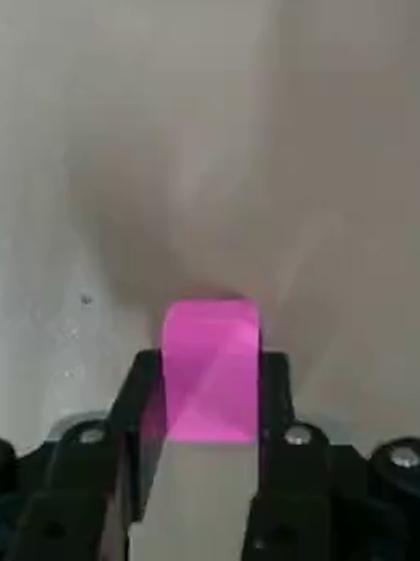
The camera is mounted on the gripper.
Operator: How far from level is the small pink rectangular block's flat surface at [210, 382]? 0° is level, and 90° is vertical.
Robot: 2°
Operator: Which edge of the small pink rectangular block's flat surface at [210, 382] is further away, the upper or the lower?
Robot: the lower edge
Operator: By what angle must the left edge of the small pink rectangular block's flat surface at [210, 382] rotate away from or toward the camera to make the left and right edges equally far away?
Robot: turn it toward the camera by 2°
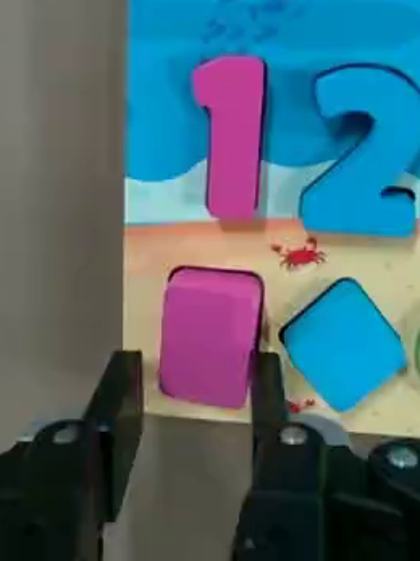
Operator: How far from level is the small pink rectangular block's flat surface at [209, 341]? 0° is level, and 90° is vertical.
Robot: 3°
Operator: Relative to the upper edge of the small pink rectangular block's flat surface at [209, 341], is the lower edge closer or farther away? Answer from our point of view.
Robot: farther away
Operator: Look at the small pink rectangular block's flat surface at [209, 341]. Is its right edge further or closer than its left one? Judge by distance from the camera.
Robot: closer
